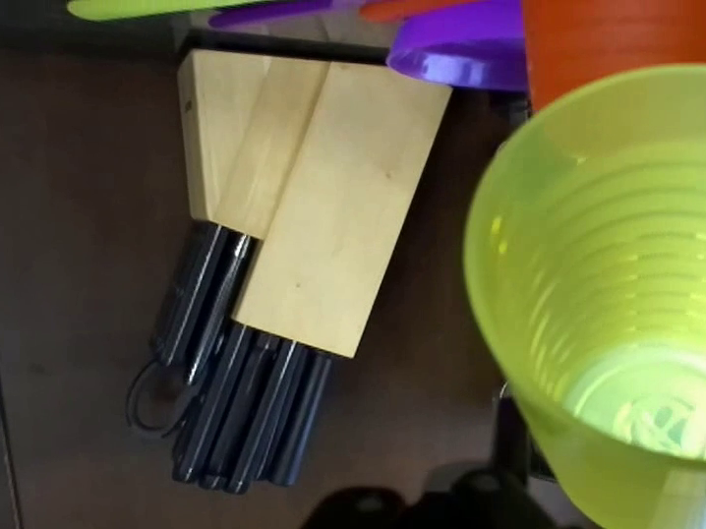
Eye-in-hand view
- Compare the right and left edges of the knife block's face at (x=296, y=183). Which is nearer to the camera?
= left
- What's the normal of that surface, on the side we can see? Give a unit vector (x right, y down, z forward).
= x=0.24, y=0.06, z=-0.97
